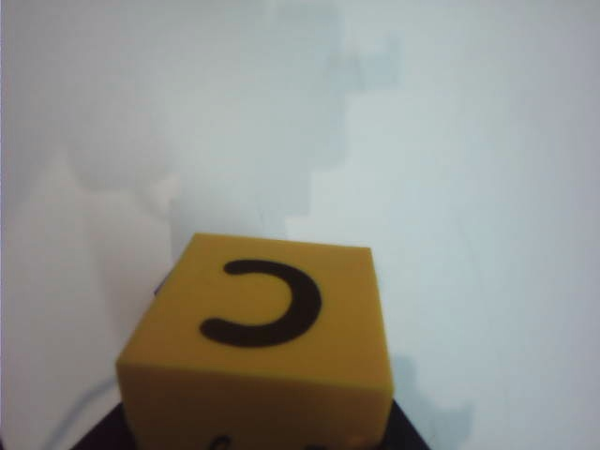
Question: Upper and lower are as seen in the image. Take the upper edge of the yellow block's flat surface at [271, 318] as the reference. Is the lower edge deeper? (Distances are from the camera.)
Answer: no

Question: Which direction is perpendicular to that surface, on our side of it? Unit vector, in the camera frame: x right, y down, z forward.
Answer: x=0.06, y=-0.88, z=-0.47

